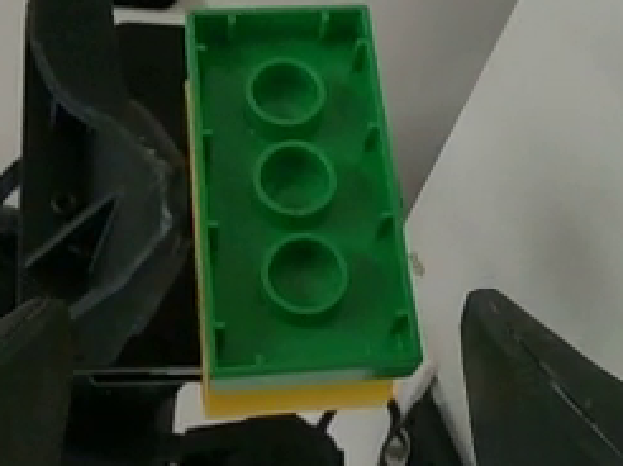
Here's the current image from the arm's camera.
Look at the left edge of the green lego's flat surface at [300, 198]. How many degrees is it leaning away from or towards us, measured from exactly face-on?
2 deg towards
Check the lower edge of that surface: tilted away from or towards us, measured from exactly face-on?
towards
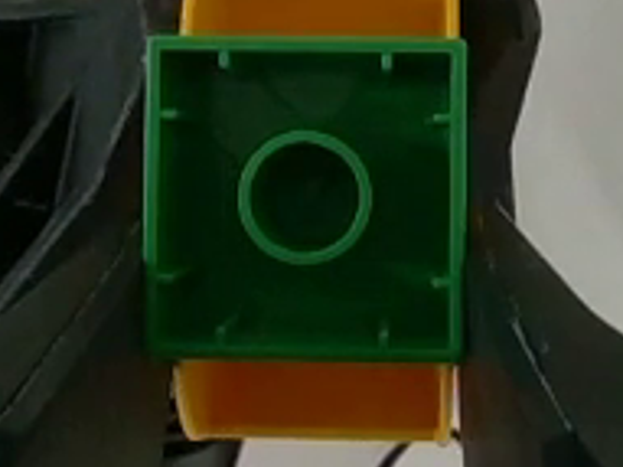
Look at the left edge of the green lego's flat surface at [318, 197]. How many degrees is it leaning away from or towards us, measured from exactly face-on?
5 deg away
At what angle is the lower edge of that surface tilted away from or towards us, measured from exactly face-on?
0 deg
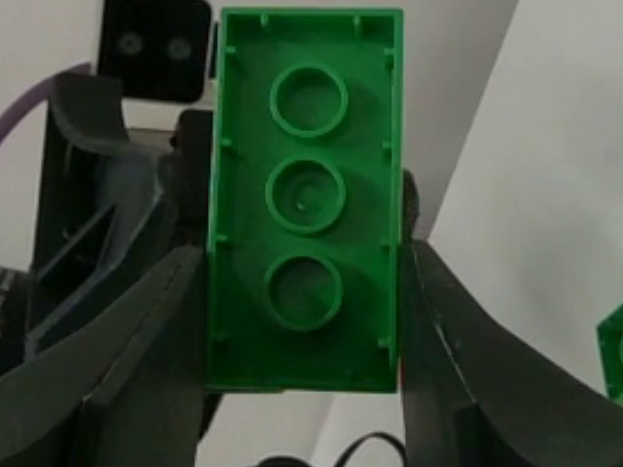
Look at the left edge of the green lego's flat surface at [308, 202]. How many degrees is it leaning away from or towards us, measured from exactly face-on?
4 deg away
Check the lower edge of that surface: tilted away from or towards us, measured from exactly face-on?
towards
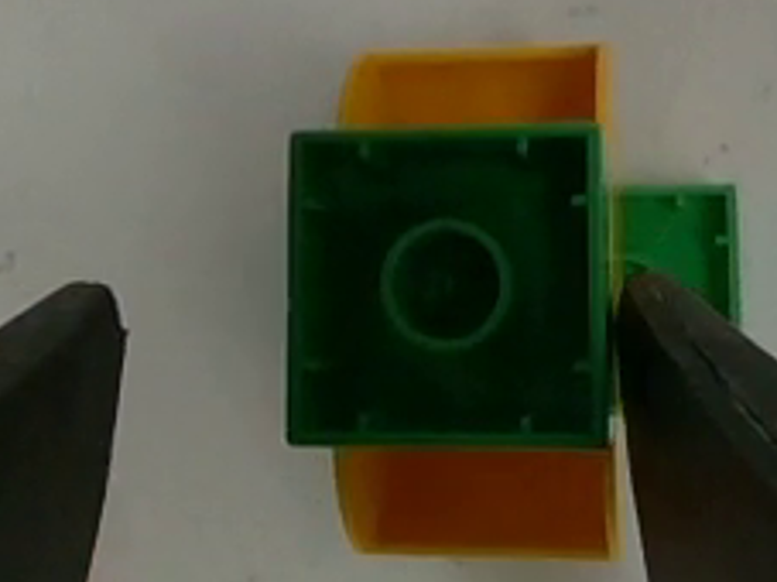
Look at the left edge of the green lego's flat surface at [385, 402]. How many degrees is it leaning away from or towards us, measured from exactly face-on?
13 deg away
